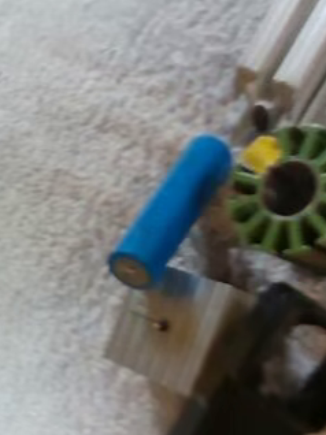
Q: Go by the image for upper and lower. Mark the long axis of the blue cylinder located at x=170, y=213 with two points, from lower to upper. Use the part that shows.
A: x=123, y=283 and x=220, y=138
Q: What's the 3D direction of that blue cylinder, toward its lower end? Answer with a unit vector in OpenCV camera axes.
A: [-0.47, 0.74, -0.47]
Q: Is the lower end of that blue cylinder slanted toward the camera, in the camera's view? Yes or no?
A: yes
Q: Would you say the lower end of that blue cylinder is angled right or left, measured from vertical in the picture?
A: left
